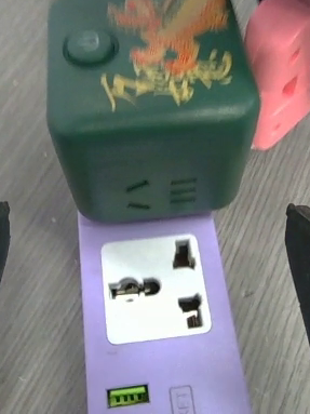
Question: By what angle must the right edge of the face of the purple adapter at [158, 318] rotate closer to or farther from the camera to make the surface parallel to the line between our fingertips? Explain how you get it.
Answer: Normal (right, down, forward): [-0.01, -0.38, -0.92]
Line between the fingertips: [1.00, 0.00, 0.00]
Result: 0°.

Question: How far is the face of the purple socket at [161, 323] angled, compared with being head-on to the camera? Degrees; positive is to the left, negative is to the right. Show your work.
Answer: Normal (right, down, forward): [-0.01, -0.38, -0.92]
Result: 0

